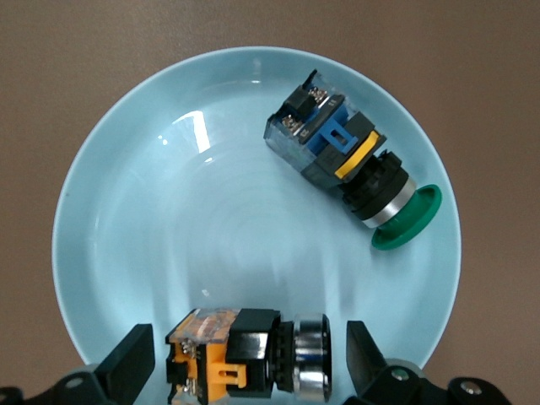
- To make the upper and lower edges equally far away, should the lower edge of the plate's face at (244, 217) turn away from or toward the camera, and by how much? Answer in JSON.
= {"turn": "toward", "degrees": 3}
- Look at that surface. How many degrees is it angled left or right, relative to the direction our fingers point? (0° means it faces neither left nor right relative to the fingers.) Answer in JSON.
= {"direction": "right", "degrees": 4}
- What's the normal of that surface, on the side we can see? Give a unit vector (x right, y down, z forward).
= [0.05, 0.00, -1.00]
